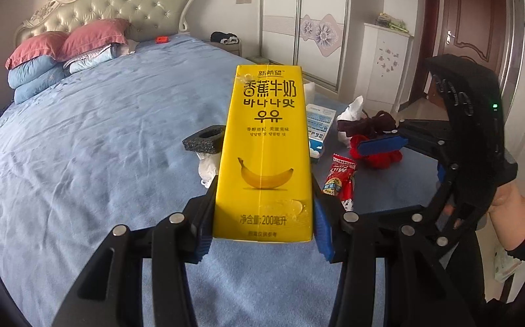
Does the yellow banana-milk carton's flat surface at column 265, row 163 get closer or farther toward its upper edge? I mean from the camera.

Farther.

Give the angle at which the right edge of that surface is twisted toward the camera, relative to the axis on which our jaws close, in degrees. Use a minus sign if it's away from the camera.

5

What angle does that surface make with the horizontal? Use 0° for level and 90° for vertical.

23 deg.

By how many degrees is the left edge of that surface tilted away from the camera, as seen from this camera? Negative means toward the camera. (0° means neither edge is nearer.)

4

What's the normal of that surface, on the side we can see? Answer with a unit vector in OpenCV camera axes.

x=-0.07, y=-0.41, z=-0.91

